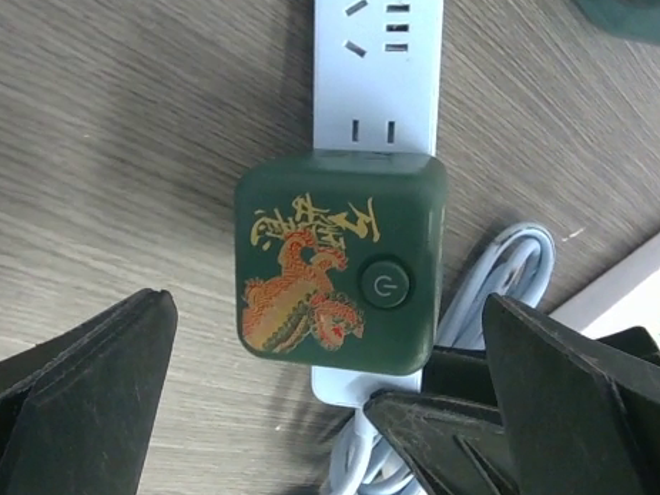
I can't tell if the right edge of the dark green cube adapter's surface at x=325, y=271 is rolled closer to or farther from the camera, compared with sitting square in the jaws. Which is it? closer
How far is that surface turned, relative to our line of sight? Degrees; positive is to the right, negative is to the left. -14
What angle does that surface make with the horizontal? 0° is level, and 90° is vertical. 47 deg
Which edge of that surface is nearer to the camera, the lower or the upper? upper
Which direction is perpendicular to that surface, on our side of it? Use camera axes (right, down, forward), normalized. x=-0.23, y=0.22, z=-0.95
